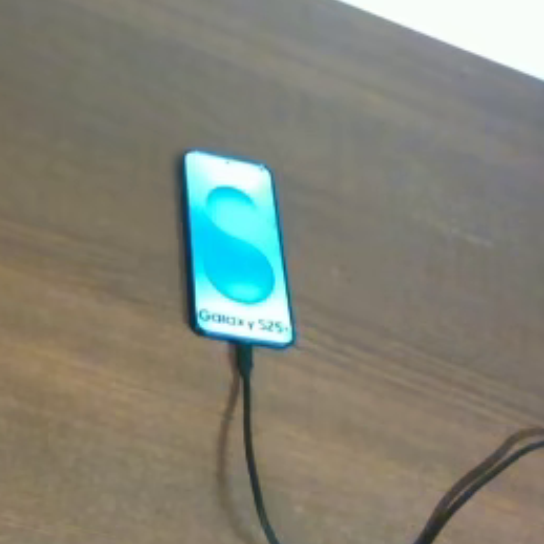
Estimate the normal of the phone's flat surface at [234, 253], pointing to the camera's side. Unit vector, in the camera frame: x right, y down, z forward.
(0.54, -0.48, -0.70)

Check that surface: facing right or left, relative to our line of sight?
Right.

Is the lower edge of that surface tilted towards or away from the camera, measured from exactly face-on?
Towards the camera.

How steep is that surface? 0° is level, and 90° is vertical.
1 degree.

